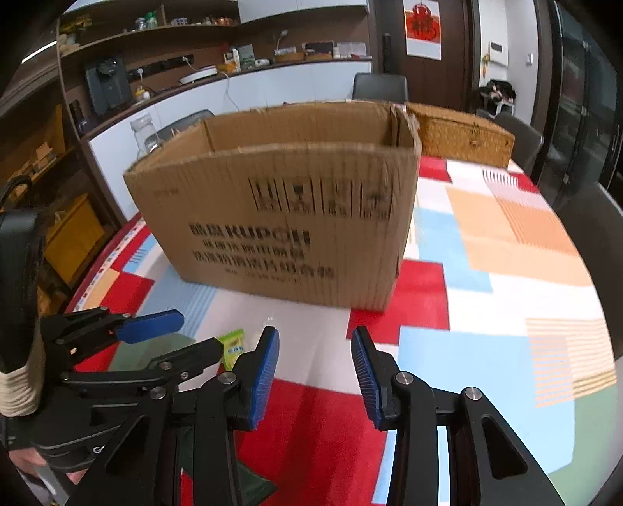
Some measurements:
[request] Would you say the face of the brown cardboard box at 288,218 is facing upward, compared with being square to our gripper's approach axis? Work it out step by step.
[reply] Normal (right, down, forward): [-0.24, 0.72, -0.65]
Fingers: [0.01, -0.19, 0.98]
Result: nope
